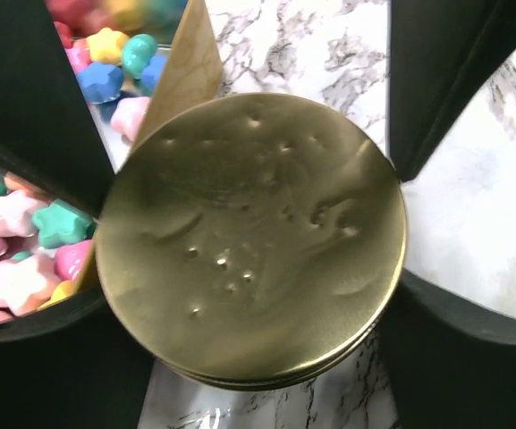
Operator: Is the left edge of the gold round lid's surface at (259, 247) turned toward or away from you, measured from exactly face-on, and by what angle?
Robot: away by 6°
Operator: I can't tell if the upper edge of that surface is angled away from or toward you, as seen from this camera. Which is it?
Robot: away
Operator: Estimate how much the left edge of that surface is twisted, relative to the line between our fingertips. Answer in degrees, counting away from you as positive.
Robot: 2
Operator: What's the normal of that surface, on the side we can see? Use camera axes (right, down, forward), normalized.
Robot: [-0.11, -0.38, -0.92]
